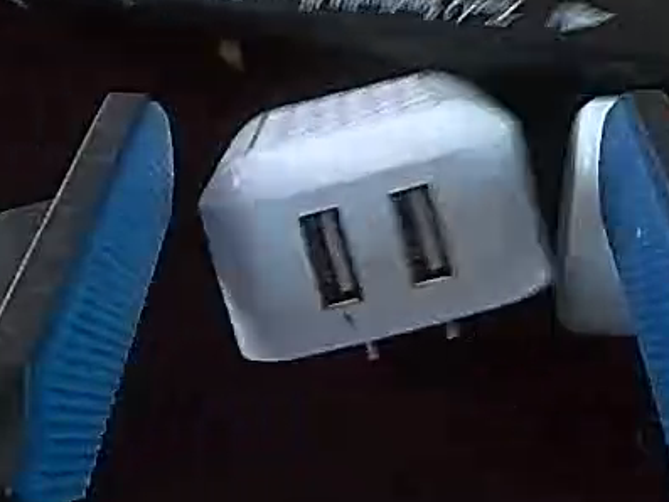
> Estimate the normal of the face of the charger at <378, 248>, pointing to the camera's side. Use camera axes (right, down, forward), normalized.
[0.00, 0.24, -0.97]
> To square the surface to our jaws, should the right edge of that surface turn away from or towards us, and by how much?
turn it 2° towards us
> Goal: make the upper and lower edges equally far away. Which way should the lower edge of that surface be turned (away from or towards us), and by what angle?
turn it 14° towards us
